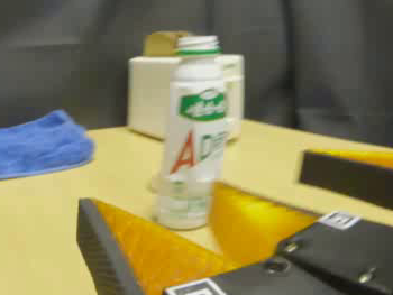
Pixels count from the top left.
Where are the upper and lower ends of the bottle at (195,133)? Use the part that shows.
(199,36) and (178,229)
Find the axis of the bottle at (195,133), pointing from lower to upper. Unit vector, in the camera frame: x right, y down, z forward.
x=0.08, y=-0.98, z=-0.19
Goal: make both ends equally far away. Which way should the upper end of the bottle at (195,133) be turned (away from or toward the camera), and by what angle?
turn it 9° away from the camera
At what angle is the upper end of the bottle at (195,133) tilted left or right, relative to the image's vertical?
6° right
